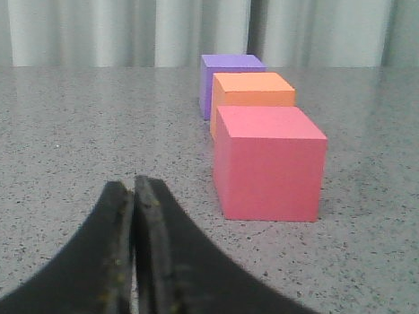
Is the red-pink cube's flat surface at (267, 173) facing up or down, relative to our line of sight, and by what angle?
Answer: down by 29 degrees
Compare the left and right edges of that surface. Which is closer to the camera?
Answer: the left edge
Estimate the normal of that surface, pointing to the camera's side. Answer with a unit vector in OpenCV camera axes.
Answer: x=0.09, y=0.44, z=-0.89
